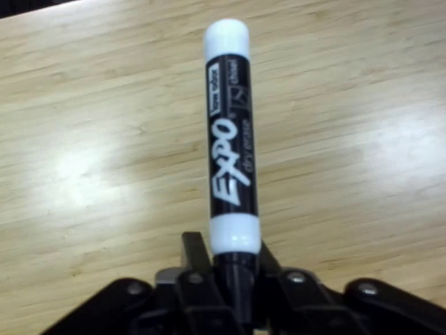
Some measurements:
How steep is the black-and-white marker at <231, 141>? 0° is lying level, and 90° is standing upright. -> 19 degrees
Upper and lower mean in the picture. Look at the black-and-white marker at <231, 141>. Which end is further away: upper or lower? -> Upper
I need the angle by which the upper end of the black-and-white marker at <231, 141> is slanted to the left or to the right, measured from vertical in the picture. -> 2 degrees left
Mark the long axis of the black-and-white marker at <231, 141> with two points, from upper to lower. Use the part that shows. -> <226, 19> and <235, 255>
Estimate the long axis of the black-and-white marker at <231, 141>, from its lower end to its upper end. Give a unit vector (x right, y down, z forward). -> x=-0.04, y=-0.94, z=0.34
